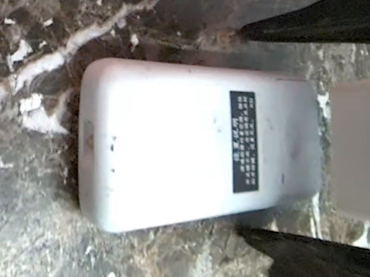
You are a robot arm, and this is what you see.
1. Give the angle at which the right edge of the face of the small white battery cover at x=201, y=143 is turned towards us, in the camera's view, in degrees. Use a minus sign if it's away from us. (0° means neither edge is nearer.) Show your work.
Normal (right, down, forward): x=0.76, y=0.07, z=-0.64
Result: -52
